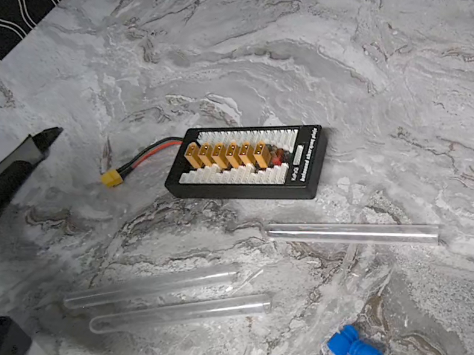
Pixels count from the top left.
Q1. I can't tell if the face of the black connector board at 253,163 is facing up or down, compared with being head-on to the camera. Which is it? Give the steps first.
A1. Normal (right, down, forward): (-0.43, -0.58, -0.69)
Result: Up.

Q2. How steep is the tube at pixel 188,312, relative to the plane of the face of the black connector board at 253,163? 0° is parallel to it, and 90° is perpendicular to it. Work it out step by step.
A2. Ends: left 90,325; right 271,301
Axis, right to left (right, down, forward): (-0.89, 0.18, 0.42)
Other normal: (-0.43, -0.58, -0.69)
Result: 1°.

